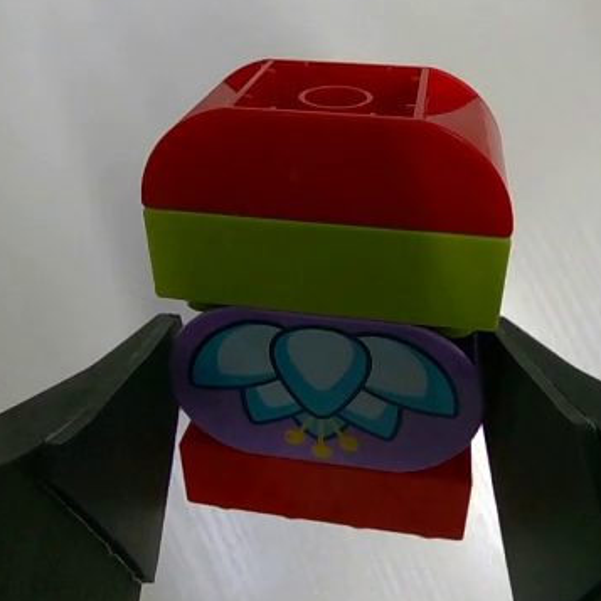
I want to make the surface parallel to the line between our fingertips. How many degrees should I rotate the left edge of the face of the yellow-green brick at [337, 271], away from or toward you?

turn it toward me by 8 deg

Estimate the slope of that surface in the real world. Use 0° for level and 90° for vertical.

34 deg

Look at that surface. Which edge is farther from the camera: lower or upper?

the lower edge

